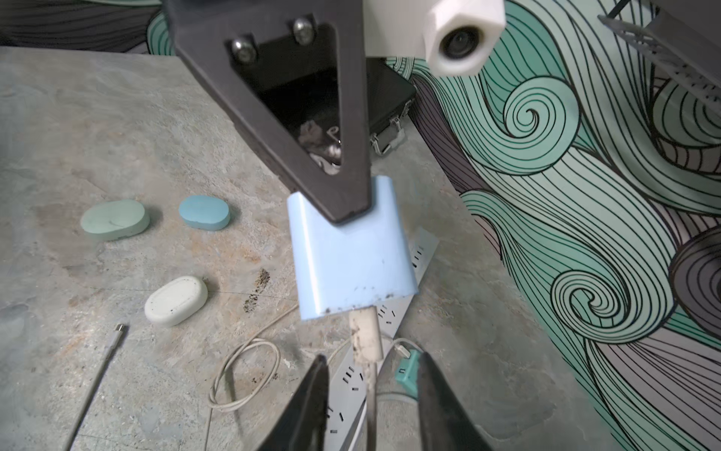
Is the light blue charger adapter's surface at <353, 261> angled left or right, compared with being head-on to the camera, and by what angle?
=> 8 degrees right
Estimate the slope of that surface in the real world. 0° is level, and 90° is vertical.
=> 22 degrees
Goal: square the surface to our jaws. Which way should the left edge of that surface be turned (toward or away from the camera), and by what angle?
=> Turn it 11 degrees away from the camera
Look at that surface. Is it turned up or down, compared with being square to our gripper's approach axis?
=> Up
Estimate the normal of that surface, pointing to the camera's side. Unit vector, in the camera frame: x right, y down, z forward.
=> [0.16, -0.18, -0.97]
